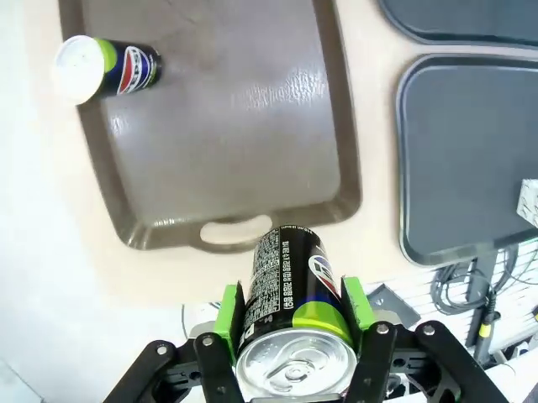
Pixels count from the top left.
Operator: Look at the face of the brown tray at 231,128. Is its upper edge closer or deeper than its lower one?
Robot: closer
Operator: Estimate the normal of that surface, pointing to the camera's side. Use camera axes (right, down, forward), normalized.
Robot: [-0.03, 0.39, -0.92]
